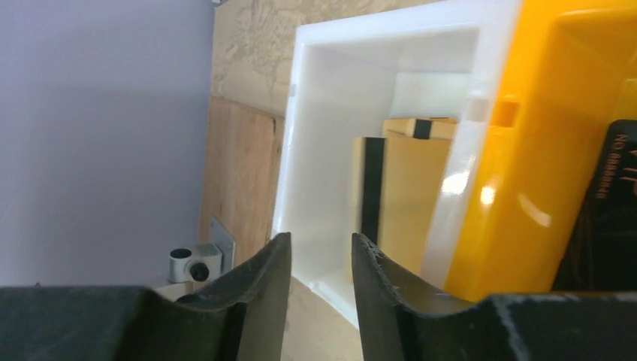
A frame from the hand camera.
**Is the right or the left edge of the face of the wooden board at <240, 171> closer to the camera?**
Right.

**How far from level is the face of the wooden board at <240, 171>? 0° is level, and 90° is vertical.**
3°.

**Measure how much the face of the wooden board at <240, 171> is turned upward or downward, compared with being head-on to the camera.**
Up by 1°.

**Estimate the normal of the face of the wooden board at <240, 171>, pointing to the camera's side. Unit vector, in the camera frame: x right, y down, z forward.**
x=-0.80, y=0.00, z=-0.60

